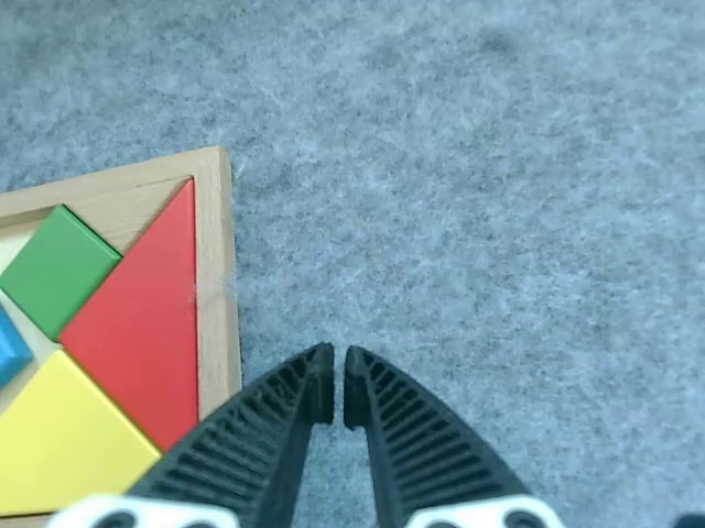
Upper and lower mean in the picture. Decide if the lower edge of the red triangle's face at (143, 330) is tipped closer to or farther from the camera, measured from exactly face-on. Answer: Closer.
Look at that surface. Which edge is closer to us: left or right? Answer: Right.
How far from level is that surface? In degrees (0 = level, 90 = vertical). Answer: 0 deg.
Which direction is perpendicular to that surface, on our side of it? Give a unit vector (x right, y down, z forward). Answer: x=-0.22, y=-0.26, z=-0.94
